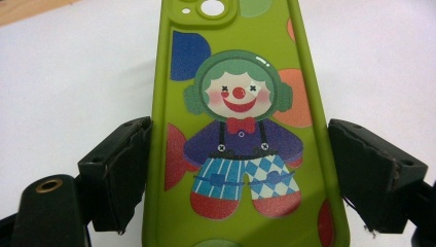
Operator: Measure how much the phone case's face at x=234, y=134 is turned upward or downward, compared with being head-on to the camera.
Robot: Up by 19°.
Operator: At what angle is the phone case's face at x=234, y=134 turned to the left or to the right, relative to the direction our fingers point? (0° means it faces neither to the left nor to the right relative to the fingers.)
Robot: Right by 2°.
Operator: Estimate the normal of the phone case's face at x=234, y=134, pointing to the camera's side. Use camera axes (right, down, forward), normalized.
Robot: [0.03, -0.36, -0.93]
